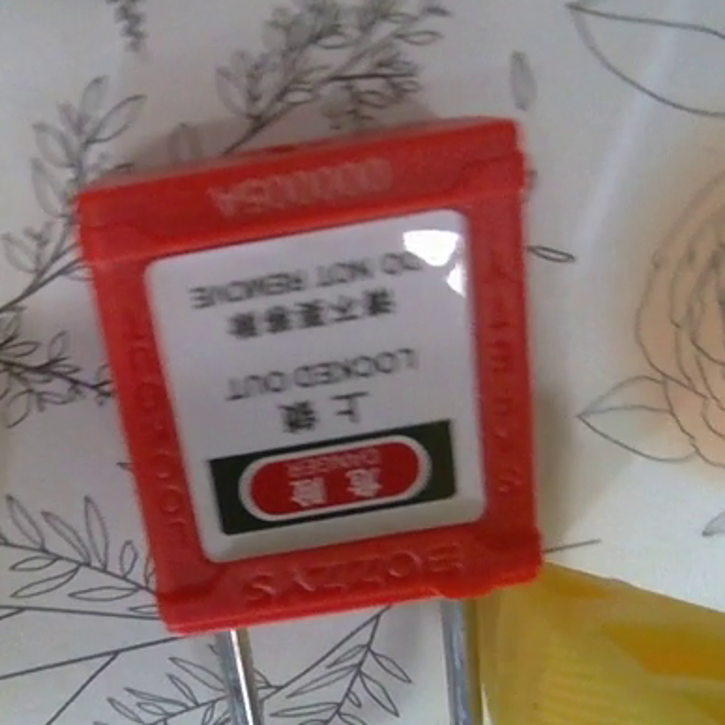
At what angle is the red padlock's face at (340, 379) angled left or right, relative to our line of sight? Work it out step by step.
Normal (right, down, forward): [0.21, 0.36, -0.91]
Result: 11° right

